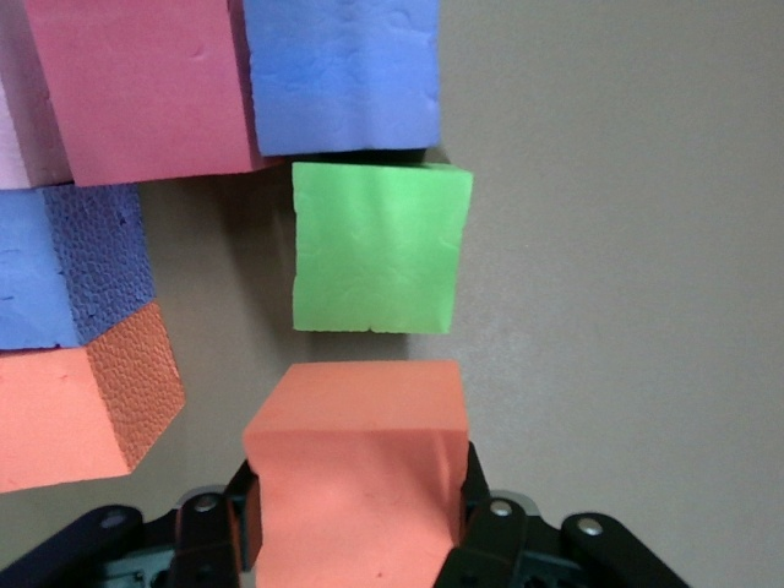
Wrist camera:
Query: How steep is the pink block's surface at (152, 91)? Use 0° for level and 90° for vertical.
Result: 2 degrees.
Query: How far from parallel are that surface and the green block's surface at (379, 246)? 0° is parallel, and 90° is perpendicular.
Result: 3 degrees.
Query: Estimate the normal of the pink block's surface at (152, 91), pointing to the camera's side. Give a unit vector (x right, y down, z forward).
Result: [0.01, 0.29, -0.96]
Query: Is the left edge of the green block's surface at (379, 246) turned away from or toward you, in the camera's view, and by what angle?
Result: 0 degrees.
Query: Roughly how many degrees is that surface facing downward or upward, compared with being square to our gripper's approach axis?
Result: 15 degrees downward.
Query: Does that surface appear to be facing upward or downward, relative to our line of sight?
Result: Downward.
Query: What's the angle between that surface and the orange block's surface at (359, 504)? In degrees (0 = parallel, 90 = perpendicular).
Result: 8 degrees.
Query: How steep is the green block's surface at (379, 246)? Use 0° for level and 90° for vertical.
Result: 2 degrees.
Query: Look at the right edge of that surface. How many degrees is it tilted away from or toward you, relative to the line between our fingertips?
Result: 2 degrees away from me.
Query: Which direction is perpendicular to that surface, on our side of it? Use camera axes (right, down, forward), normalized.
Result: [0.03, 0.34, -0.94]
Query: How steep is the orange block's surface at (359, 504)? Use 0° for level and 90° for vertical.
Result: 6 degrees.
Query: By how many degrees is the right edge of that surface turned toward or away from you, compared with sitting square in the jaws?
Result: 1 degree toward me.
